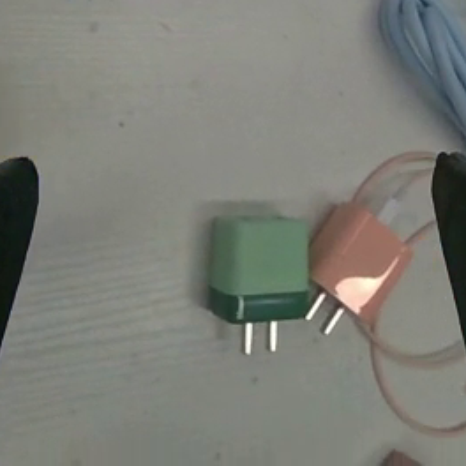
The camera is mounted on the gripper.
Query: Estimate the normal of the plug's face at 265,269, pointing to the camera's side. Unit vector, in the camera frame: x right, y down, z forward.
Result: (0.38, 0.00, -0.93)
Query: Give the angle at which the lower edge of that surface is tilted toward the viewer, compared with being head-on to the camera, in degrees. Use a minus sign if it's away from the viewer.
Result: -3
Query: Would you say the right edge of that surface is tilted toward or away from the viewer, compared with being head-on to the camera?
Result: away
